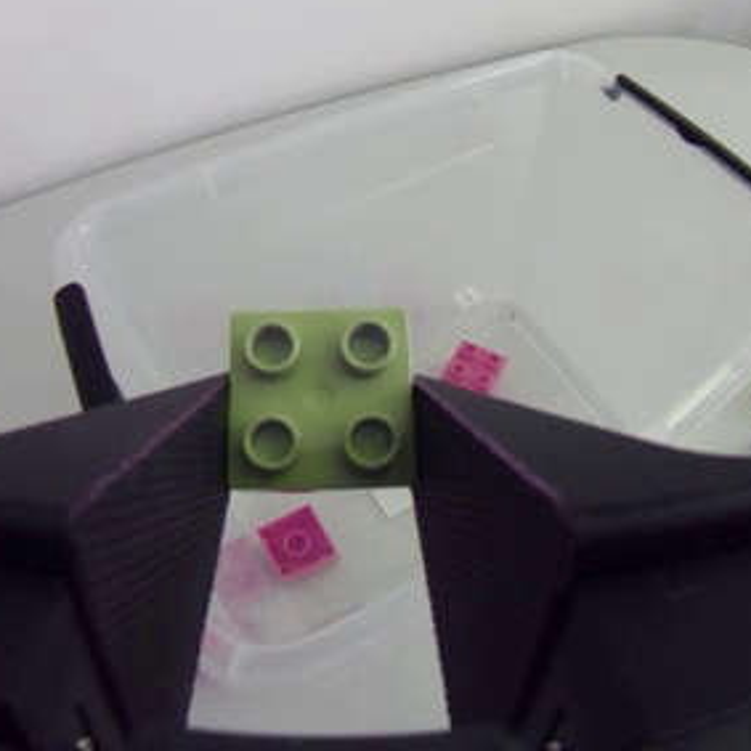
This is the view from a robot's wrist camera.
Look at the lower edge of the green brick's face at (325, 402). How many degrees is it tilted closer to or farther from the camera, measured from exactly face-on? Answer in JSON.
{"direction": "closer", "degrees": 5}
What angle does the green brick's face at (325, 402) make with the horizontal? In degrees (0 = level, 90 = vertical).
24 degrees
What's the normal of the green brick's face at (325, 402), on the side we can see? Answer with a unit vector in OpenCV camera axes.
x=0.09, y=-0.13, z=-0.99
